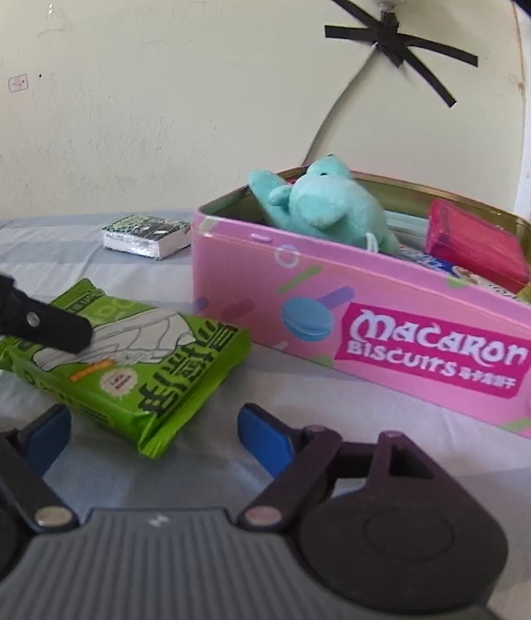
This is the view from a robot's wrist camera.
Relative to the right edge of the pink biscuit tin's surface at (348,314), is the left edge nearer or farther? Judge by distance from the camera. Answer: Farther.
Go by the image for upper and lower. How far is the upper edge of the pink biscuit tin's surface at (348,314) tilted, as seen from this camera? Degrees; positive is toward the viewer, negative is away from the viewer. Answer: 28
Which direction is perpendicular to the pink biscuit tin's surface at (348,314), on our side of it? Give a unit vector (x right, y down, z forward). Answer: (-0.38, 0.46, -0.80)
